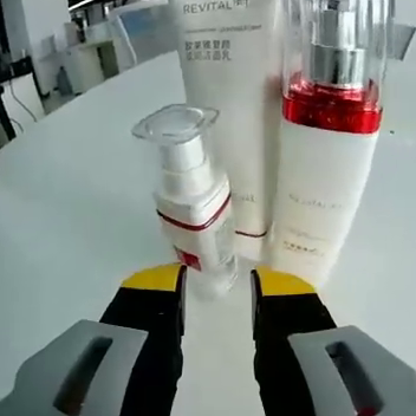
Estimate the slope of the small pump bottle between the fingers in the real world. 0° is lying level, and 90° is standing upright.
78°
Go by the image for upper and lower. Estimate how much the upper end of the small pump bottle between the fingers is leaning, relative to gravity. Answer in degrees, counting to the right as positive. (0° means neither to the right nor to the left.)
-2
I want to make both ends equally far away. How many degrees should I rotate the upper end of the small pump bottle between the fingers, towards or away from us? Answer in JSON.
{"turn": "away", "degrees": 37}
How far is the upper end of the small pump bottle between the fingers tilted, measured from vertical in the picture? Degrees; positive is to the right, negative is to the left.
-15
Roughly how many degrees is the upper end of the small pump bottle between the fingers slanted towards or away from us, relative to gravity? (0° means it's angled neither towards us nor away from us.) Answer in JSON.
{"direction": "away", "degrees": 12}
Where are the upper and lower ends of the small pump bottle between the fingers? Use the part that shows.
column 171, row 104 and column 222, row 293
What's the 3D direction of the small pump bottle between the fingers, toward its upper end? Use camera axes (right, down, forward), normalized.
[-0.20, -0.81, -0.56]
